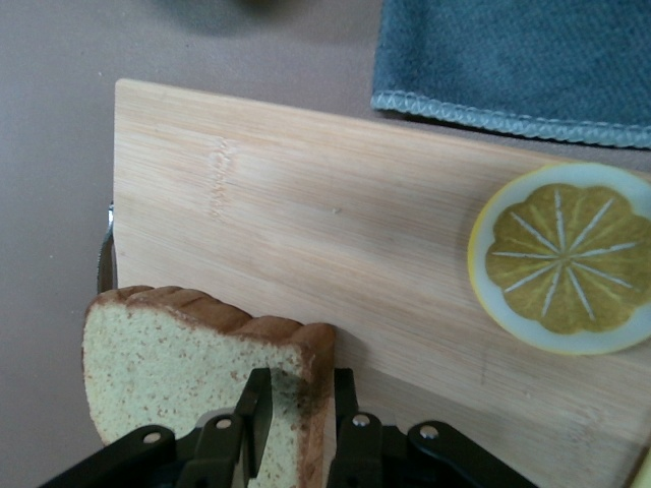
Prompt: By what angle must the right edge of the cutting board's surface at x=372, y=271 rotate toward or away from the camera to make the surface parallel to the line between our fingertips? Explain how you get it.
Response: Normal (right, down, forward): (-0.44, 0.19, -0.88)
Line between the fingertips: (1.00, -0.01, 0.00)
Result: turn it away from the camera by 26 degrees

